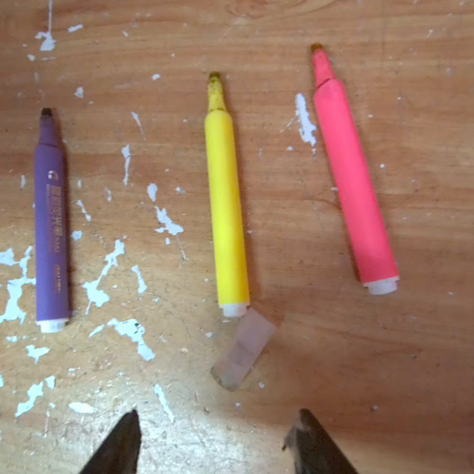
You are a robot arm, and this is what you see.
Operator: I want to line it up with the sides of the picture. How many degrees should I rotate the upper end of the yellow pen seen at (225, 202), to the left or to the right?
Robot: turn it to the right by 5 degrees
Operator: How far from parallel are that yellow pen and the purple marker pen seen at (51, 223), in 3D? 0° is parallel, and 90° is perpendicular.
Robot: 2 degrees
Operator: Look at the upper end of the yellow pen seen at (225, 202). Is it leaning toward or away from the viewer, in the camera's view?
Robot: away from the viewer
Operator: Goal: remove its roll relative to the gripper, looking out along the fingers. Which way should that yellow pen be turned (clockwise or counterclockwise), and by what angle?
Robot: turn it clockwise by 5 degrees
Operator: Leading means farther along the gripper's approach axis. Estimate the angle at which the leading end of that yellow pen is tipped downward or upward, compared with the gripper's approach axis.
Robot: upward by 56 degrees
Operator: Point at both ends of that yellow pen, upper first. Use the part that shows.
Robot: (214, 72) and (234, 317)
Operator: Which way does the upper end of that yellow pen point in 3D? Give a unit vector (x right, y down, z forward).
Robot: x=-0.09, y=-0.98, z=0.19
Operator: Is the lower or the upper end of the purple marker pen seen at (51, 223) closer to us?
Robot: the lower end
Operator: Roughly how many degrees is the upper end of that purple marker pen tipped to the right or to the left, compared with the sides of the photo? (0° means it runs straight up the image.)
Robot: to the left by 1 degree
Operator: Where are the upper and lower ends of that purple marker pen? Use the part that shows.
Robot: (48, 108) and (53, 332)
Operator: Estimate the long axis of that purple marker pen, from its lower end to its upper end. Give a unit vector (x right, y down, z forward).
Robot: x=-0.12, y=-0.97, z=0.21
